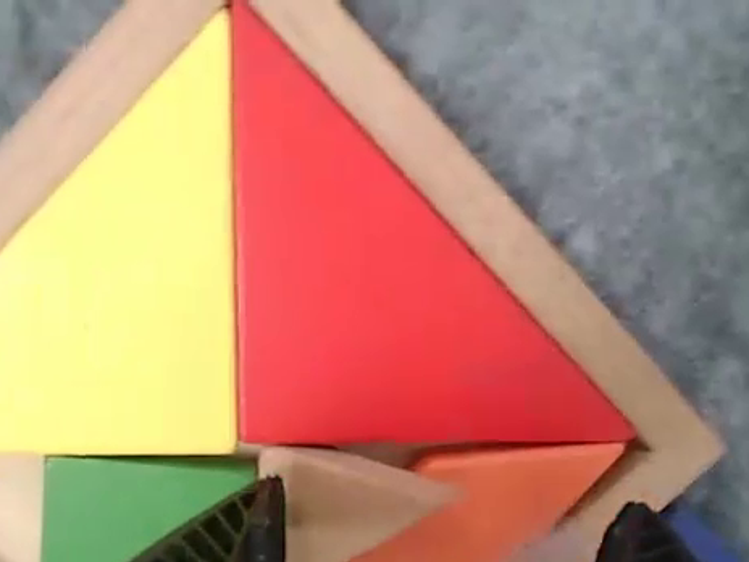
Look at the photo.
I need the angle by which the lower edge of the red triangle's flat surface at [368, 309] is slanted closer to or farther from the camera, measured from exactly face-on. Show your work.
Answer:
Normal (right, down, forward): x=0.11, y=0.09, z=-0.99
Result: 8 degrees farther
